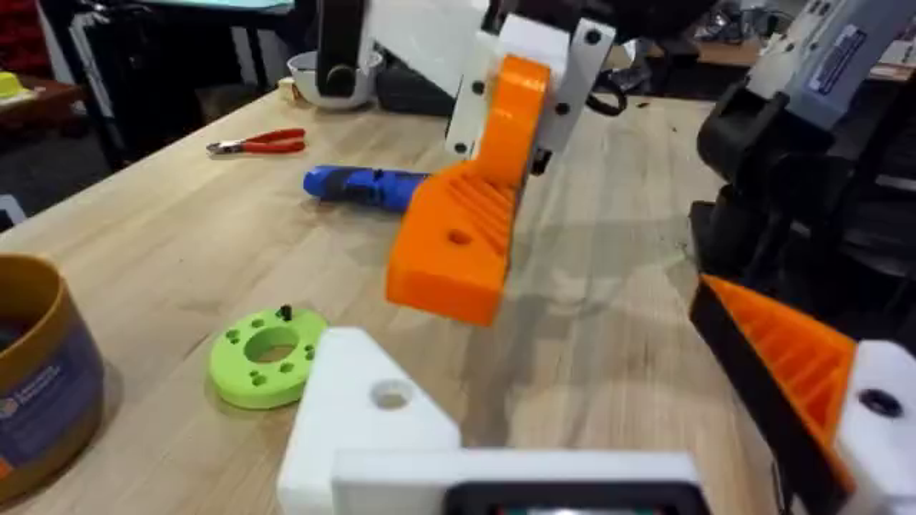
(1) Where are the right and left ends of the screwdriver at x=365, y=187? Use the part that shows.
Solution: x=425, y=194 and x=303, y=179
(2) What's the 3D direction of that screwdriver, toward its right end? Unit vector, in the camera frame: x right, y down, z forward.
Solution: (0.93, 0.15, -0.35)
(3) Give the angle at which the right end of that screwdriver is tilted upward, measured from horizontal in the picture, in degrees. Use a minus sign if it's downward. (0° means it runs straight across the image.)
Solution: -7
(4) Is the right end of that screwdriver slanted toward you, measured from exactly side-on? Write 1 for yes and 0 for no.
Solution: 1
